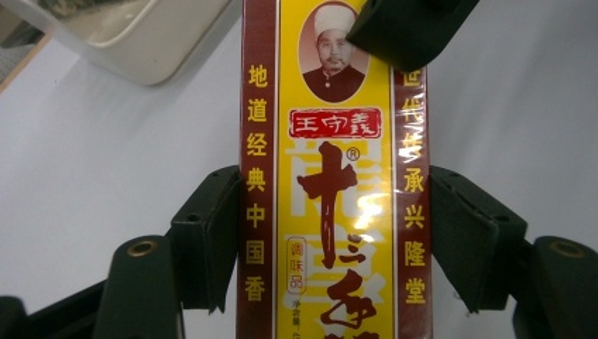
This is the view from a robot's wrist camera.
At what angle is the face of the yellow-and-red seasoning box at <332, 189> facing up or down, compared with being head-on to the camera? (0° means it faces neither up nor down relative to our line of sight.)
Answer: 0°
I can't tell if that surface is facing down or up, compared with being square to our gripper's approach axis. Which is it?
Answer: Up
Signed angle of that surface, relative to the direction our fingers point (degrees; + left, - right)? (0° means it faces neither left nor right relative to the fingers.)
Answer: 3
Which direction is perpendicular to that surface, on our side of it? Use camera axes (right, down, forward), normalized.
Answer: [-0.05, -0.07, -1.00]
